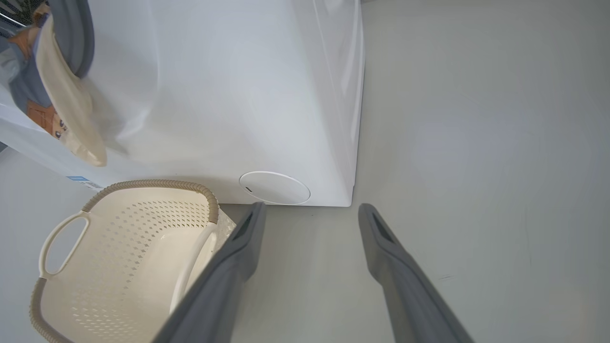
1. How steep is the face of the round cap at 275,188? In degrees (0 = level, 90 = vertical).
90 deg
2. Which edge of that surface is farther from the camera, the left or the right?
the left edge
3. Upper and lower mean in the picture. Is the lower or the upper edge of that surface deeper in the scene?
the lower edge
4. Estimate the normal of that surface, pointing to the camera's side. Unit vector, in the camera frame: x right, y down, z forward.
x=-0.15, y=0.86, z=-0.49
